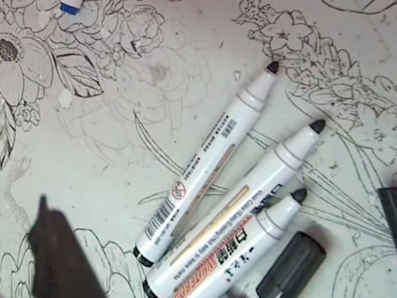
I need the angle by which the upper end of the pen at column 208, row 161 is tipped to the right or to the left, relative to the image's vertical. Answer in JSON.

{"direction": "right", "degrees": 35}

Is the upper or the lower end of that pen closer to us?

Upper

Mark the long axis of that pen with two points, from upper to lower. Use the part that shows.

column 278, row 63 and column 138, row 260

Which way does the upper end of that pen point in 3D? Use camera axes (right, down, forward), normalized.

(0.58, -0.76, -0.29)

